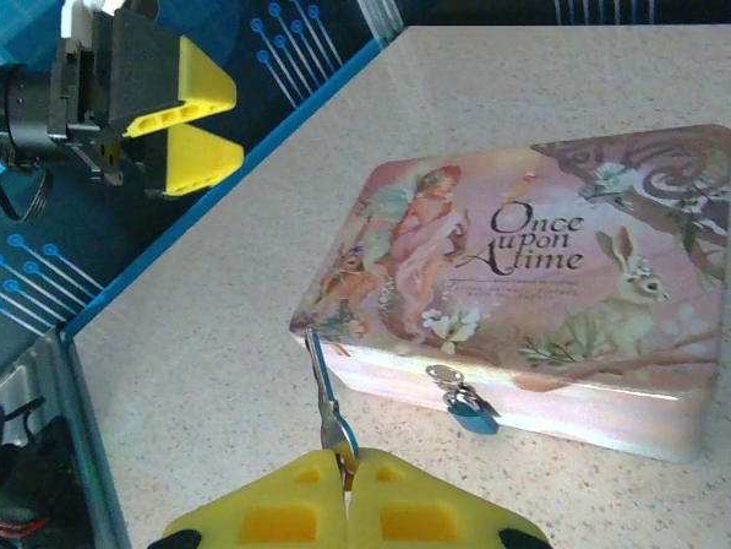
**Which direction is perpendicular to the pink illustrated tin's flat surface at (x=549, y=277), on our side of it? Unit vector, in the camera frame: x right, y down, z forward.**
[-0.43, -0.61, -0.66]

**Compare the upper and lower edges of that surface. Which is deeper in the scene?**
Upper.

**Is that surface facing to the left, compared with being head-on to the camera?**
Yep.

